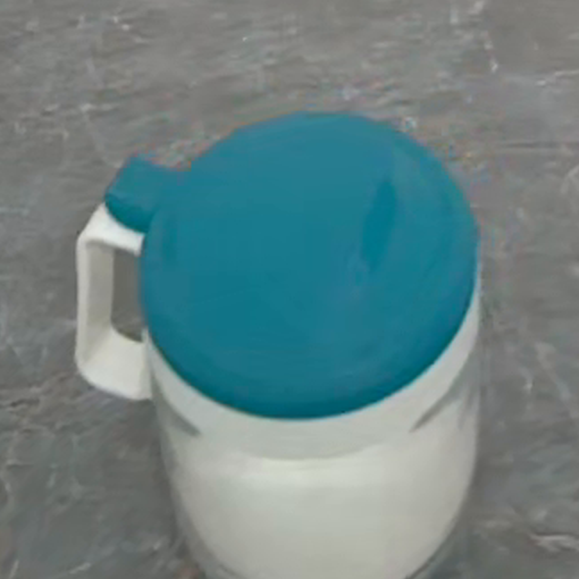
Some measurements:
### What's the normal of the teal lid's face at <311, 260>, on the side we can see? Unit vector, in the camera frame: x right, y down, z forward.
[-0.06, -0.66, -0.75]

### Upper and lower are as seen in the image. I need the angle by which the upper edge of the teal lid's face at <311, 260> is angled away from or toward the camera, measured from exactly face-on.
away by 42 degrees

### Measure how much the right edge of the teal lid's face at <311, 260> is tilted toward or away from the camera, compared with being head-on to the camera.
toward by 4 degrees

